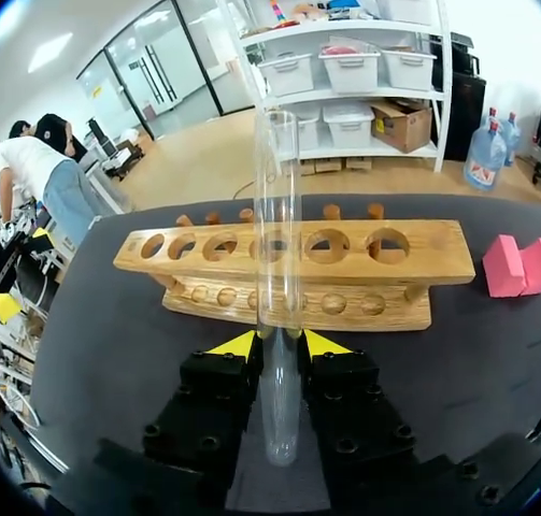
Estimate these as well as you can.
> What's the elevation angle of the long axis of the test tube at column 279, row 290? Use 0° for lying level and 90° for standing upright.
25°
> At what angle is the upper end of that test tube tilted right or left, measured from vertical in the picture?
Left by 1°
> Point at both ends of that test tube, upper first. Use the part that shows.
column 278, row 111 and column 283, row 466
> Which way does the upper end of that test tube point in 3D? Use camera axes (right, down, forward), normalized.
[0.00, -0.99, 0.15]
